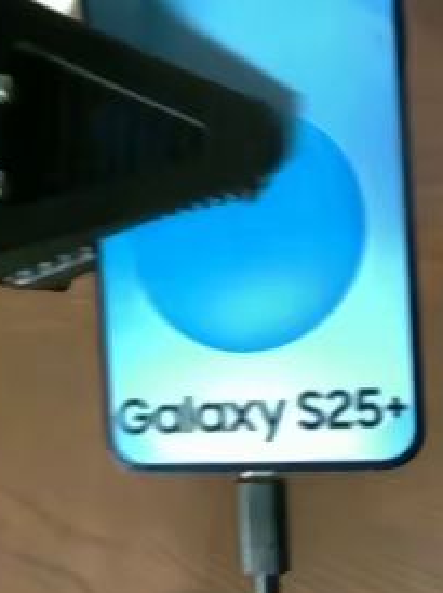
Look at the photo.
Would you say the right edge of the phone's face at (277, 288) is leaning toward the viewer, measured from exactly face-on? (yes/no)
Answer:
Yes.
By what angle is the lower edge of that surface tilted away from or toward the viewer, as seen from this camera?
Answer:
Toward the viewer by 3 degrees.
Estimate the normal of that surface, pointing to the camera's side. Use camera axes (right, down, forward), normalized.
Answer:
[-0.31, -0.04, -0.95]
